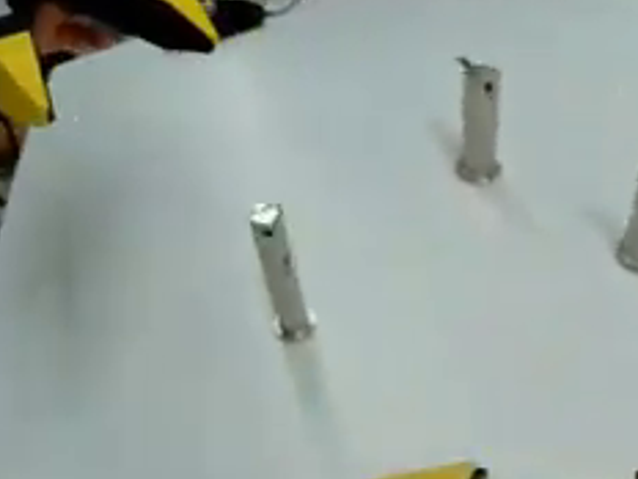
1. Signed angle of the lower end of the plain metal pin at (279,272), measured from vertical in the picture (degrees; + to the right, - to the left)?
14
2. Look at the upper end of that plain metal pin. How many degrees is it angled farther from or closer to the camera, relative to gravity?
closer to the camera by 2 degrees
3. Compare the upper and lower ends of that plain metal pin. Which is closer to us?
the upper end
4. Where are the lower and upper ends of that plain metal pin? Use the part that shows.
(298,339) and (263,204)
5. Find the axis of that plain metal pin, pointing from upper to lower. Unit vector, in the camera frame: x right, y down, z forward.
[0.13, 0.75, 0.65]
